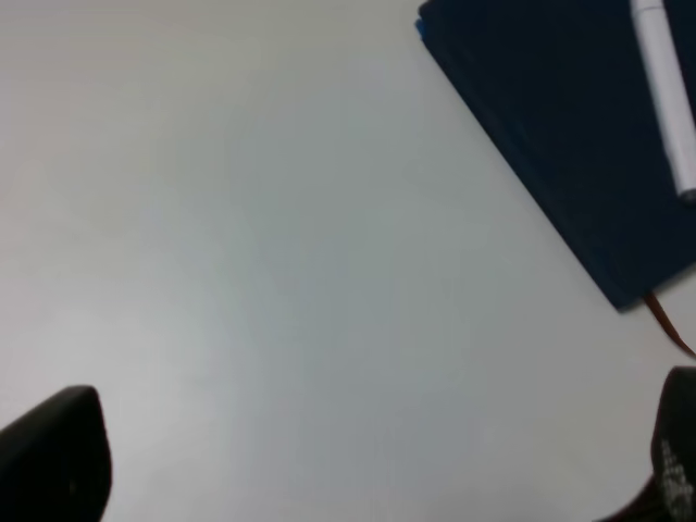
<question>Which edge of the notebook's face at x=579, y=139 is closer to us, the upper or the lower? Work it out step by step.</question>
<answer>Normal (right, down, forward): x=-0.06, y=-0.27, z=-0.96
Result: Lower.</answer>
